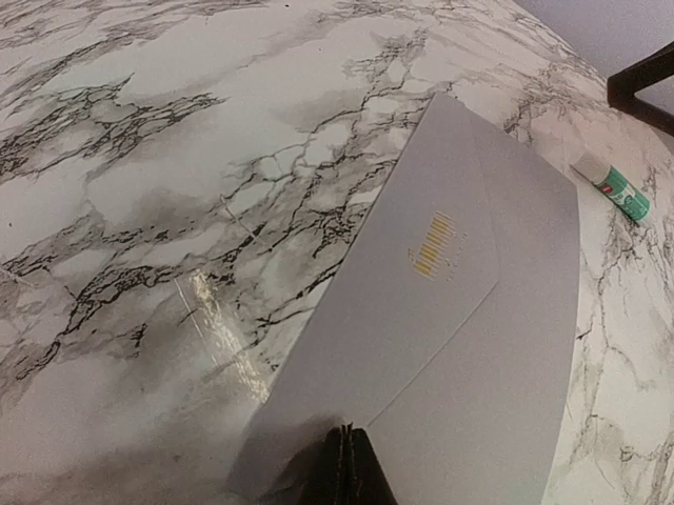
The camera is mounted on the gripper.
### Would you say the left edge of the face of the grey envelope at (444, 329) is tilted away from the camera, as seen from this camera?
no

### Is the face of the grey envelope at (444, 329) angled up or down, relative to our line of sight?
up

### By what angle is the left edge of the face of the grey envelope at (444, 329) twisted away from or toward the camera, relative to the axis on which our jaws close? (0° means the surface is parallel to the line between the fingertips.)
toward the camera by 16°

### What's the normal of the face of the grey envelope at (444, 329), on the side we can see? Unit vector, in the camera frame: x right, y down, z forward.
[0.23, -0.47, -0.85]

